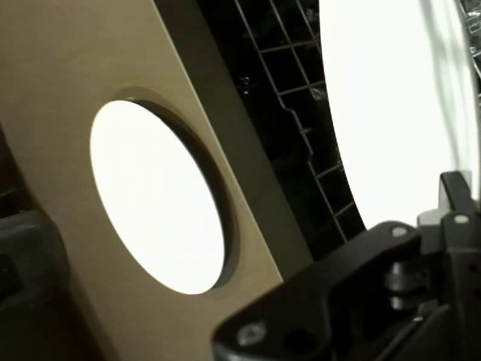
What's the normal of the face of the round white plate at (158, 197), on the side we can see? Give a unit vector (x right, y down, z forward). [-0.76, 0.37, -0.54]
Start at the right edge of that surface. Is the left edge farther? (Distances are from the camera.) yes
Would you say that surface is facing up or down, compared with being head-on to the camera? down
